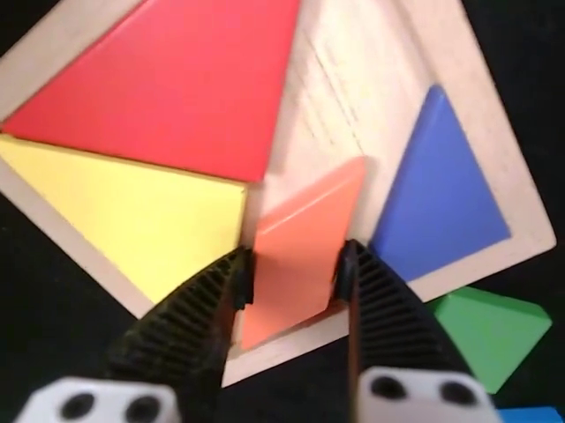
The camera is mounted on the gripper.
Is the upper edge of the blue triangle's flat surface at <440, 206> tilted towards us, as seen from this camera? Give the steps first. Normal (right, down, forward): [-0.05, 0.48, -0.88]
Result: yes
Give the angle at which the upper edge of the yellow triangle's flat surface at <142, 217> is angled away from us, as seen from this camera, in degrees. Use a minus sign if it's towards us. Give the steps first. Normal (right, down, forward): [-0.03, 0.52, -0.86]
Result: -34
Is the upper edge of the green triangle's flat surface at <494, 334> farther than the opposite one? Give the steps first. Normal (right, down, forward): [-0.02, 0.48, -0.88]
Result: no
